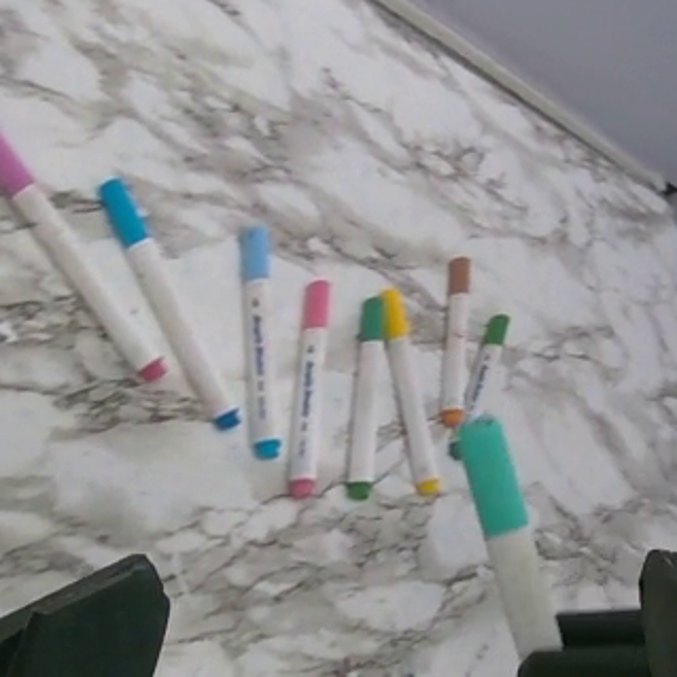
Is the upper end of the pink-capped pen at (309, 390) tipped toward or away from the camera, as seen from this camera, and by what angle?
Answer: 29° away
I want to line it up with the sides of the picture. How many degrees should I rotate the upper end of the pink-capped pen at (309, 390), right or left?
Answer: turn it 4° left
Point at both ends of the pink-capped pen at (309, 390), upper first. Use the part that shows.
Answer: (317, 280) and (301, 498)
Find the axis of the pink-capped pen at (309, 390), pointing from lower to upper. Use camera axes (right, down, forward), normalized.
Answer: [0.06, -0.84, 0.53]
